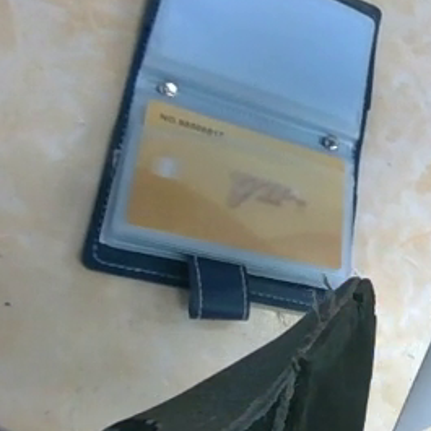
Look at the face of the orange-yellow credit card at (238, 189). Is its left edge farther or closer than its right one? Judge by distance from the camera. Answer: Closer.
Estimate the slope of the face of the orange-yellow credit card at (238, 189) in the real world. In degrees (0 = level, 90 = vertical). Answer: 6 degrees.
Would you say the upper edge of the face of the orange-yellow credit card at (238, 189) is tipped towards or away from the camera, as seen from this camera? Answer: Away from the camera.
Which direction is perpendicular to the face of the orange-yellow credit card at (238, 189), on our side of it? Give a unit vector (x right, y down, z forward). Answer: [0.34, -0.36, -0.87]
